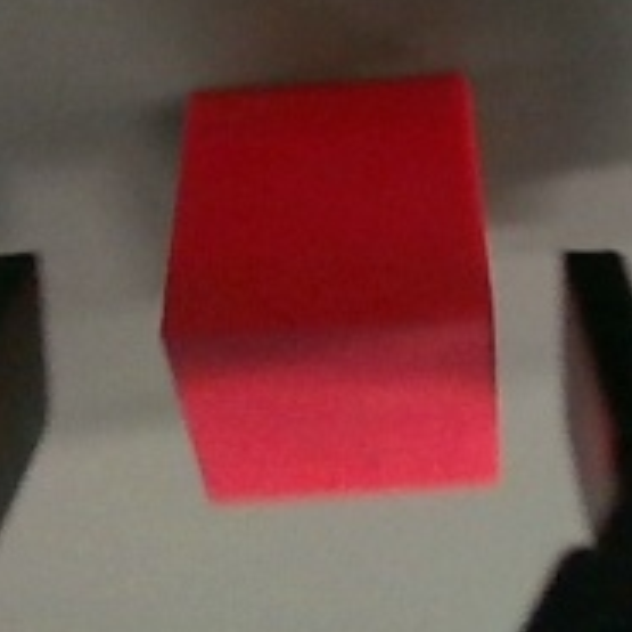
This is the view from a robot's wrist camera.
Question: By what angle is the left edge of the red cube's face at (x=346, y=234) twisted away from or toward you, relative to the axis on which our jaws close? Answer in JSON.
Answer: {"direction": "away", "degrees": 4}

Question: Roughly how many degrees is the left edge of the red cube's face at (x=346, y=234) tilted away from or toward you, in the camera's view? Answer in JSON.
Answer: {"direction": "away", "degrees": 6}

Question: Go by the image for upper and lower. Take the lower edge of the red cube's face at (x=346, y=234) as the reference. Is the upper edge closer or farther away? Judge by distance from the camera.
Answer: farther away

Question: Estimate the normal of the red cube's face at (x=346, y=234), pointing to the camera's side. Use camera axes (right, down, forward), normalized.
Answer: x=-0.11, y=-0.46, z=-0.88

